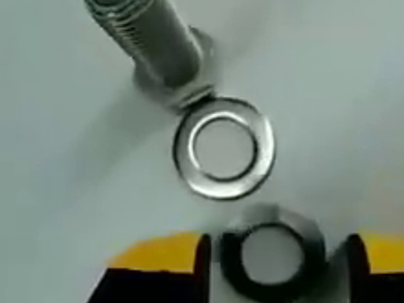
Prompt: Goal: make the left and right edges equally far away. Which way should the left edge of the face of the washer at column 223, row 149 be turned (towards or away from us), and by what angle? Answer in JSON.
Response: {"turn": "towards", "degrees": 8}

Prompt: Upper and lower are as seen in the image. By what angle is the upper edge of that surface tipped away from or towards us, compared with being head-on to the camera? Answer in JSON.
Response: {"direction": "away", "degrees": 8}

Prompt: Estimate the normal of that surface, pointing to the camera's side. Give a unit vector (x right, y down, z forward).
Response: (-0.19, -0.13, -0.97)

